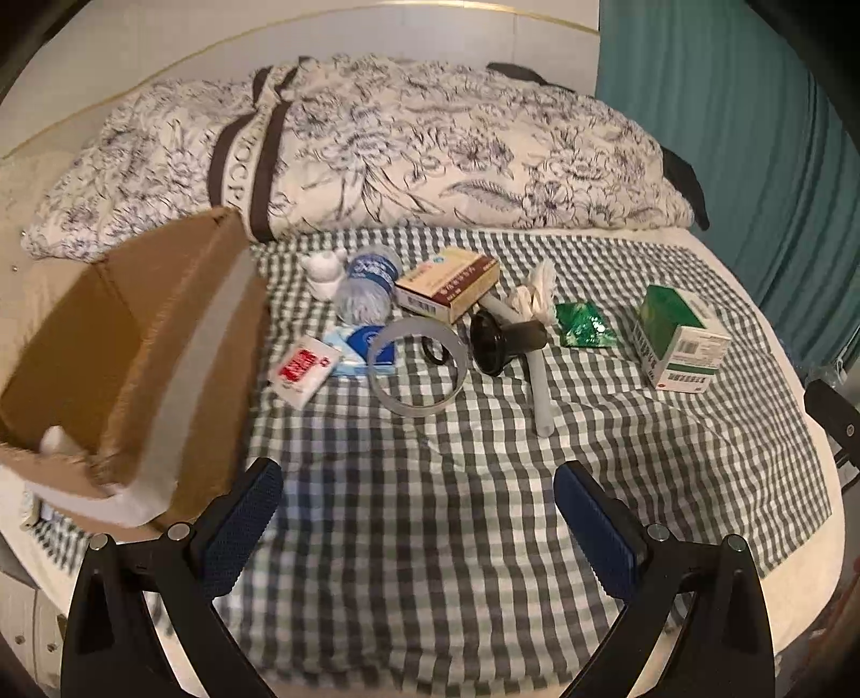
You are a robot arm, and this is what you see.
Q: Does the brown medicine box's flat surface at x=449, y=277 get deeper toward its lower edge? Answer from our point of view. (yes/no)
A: no
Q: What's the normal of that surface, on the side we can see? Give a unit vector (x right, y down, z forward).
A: (-0.06, -0.70, -0.71)
